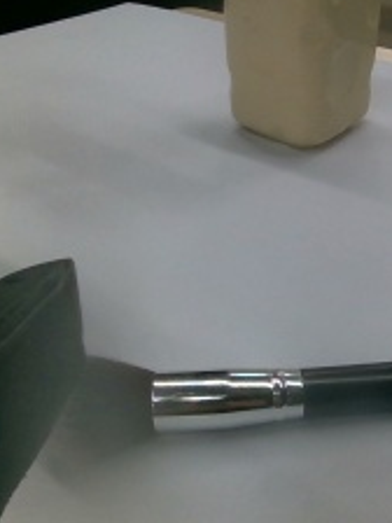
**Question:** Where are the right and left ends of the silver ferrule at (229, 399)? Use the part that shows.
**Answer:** (303, 393) and (153, 405)

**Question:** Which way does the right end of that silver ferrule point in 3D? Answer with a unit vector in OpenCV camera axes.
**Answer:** (1.00, -0.05, -0.07)

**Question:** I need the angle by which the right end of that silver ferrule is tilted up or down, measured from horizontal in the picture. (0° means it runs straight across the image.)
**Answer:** 4 degrees up

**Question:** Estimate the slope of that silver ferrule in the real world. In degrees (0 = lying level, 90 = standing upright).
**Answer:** 1 degree

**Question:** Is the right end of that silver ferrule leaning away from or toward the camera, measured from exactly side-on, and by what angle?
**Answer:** 1 degree toward the camera

